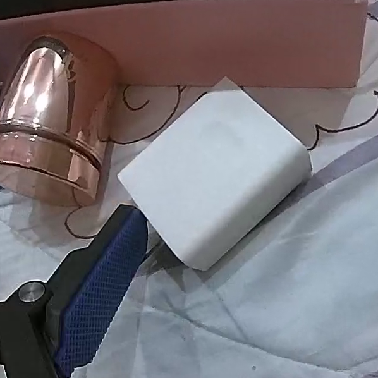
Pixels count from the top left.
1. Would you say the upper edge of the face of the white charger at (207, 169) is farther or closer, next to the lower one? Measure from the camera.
Farther.
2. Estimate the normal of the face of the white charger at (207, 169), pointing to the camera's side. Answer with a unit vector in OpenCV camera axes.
x=-0.29, y=-0.30, z=-0.91
